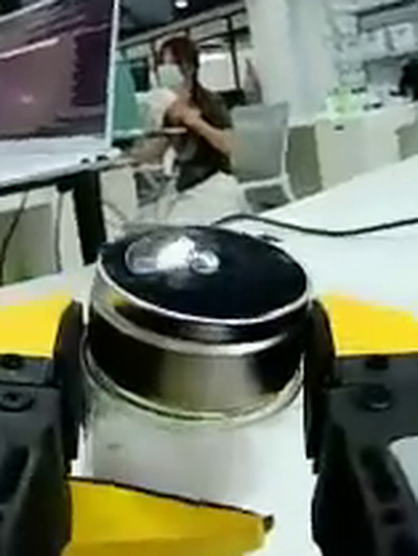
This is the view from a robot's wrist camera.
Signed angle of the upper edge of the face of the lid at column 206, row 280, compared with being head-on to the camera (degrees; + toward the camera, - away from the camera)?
-58
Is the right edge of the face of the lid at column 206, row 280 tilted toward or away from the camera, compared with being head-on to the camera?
Away from the camera
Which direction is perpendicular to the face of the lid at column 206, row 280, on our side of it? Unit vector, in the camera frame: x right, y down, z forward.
x=0.13, y=-0.85, z=-0.51
